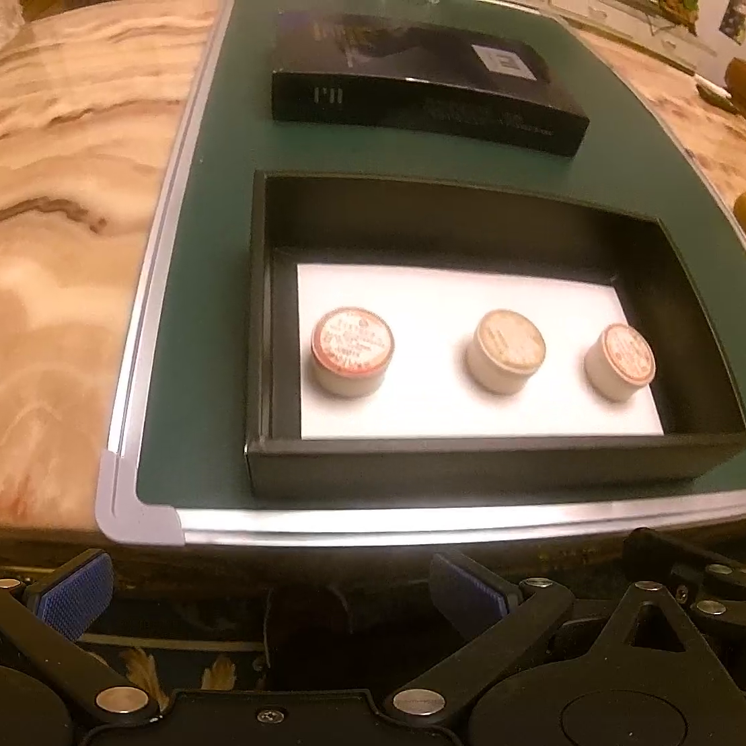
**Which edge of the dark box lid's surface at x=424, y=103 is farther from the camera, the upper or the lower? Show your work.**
Normal (right, down, forward): (0.06, 0.83, -0.56)
Result: the lower edge

